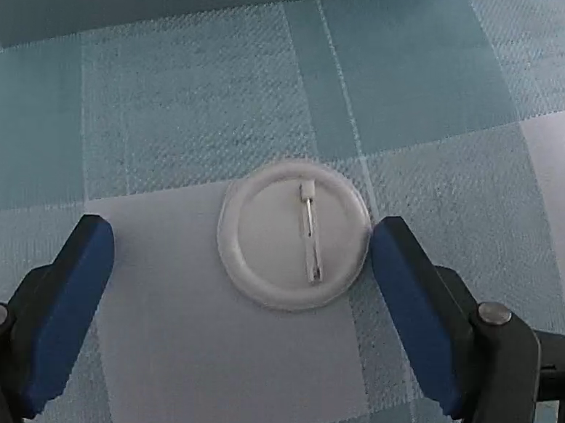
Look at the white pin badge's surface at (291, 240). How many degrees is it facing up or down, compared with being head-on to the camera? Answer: Up by 6°
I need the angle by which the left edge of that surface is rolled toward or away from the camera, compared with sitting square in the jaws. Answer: Away by 2°
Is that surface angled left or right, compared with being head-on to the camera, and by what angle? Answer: Right by 5°
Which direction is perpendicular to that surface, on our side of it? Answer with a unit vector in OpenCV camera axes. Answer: [0.06, -0.17, -0.98]
